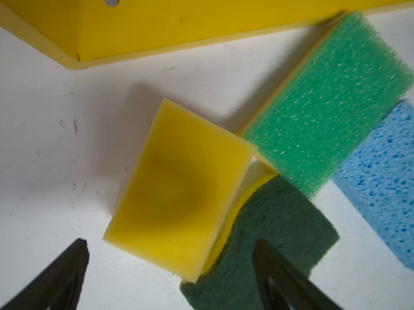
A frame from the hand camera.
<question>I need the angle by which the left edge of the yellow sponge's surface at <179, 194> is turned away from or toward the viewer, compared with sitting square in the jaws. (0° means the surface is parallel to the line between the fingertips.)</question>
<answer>3° toward</answer>
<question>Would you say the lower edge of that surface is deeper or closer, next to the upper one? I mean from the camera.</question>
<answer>Deeper</answer>
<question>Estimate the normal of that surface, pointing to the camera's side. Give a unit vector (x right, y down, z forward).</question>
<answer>x=0.26, y=0.13, z=-0.96</answer>
